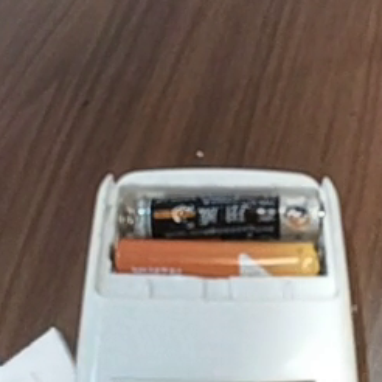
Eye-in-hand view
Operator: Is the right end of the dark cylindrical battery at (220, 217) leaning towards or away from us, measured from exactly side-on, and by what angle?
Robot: 0°
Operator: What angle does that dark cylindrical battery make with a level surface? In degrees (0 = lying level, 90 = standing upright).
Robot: 17°
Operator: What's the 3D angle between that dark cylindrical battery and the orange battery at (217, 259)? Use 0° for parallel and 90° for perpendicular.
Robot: 2°
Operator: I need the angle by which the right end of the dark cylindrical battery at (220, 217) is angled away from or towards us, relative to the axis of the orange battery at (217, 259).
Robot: 0°
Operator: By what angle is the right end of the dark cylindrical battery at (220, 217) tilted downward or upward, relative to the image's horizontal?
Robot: 0°
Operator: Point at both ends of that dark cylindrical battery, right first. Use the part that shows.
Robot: (322, 216) and (118, 217)
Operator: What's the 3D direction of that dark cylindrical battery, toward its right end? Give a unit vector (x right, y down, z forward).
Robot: x=1.00, y=0.00, z=-0.06
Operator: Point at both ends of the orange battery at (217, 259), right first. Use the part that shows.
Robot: (319, 261) and (115, 254)
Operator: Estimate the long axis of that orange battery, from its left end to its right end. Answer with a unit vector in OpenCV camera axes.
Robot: x=1.00, y=0.03, z=-0.06
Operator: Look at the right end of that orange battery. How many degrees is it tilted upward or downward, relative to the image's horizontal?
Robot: 2° down
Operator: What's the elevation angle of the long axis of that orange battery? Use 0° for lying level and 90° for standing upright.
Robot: 18°
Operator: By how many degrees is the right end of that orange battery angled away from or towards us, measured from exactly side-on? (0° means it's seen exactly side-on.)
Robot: 1° towards
